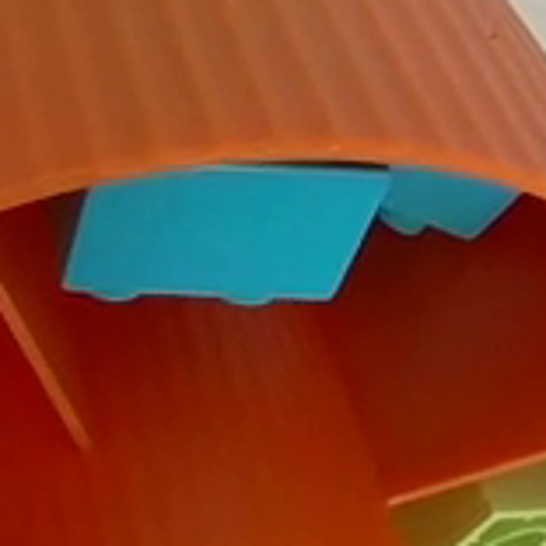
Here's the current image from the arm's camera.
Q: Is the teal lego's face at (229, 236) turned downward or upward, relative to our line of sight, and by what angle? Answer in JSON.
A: {"direction": "down", "degrees": 46}
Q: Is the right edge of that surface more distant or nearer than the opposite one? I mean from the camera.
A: More distant.
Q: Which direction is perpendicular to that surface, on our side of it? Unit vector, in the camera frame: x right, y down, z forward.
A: x=0.26, y=0.72, z=-0.65
